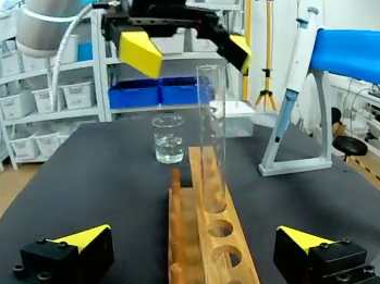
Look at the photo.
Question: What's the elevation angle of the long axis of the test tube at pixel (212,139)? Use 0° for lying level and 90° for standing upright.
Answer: 86 degrees

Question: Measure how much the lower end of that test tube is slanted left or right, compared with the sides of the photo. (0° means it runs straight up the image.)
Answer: right by 1 degree

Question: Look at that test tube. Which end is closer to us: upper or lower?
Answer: the upper end

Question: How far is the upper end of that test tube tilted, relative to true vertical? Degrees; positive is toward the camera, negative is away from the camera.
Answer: -4

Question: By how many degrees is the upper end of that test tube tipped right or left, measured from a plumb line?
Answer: left by 2 degrees

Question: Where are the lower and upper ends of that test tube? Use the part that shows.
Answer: (213,212) and (210,65)

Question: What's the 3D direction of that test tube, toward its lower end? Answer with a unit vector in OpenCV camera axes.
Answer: x=0.05, y=0.95, z=0.32

